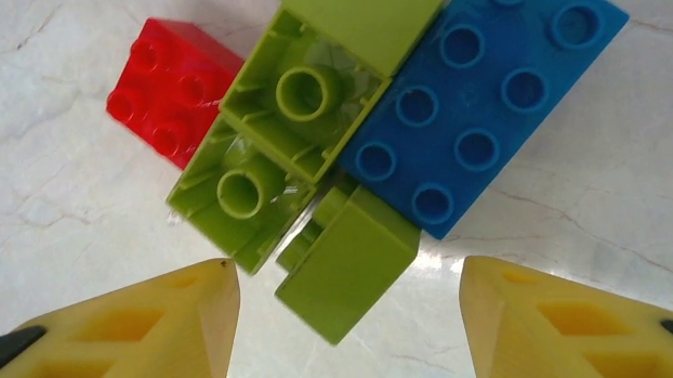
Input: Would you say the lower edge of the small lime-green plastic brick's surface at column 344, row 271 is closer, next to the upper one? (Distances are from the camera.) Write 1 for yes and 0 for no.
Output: 0
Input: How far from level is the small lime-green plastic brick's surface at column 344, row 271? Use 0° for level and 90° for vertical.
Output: 1 degree
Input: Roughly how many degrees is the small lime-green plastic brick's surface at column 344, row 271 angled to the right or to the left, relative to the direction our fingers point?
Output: 14 degrees left
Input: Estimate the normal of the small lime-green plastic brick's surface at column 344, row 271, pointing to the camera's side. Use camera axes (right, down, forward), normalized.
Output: (-0.25, 0.29, -0.92)
